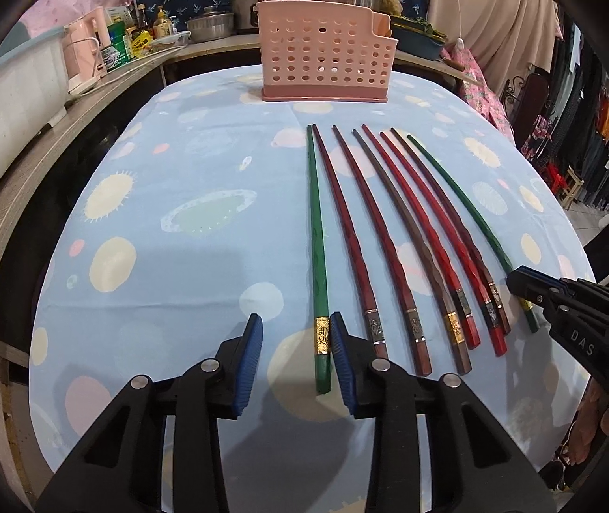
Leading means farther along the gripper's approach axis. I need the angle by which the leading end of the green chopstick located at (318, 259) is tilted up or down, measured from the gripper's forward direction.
43° up
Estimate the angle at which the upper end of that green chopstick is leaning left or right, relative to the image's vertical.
3° left
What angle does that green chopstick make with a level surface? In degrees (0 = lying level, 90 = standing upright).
0°
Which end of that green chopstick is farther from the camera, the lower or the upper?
the upper end
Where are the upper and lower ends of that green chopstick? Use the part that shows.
(308, 125) and (323, 394)
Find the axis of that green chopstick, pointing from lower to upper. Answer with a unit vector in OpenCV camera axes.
(-0.02, -0.85, 0.52)
